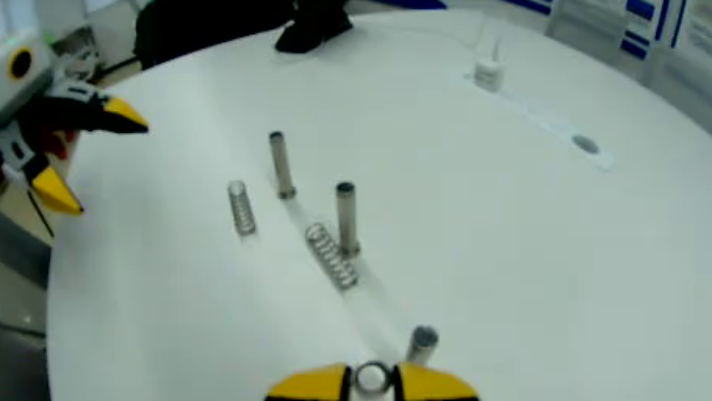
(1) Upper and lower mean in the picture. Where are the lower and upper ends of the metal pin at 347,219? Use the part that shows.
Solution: 349,256 and 344,182
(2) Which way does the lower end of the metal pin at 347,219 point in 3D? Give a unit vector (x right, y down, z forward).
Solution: x=0.03, y=0.72, z=0.69
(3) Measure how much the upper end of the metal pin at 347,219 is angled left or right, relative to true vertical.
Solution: Left by 1 deg.
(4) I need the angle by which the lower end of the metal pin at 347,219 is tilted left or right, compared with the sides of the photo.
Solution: Right by 4 deg.
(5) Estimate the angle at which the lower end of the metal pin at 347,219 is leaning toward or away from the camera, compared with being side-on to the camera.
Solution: Away by 48 deg.
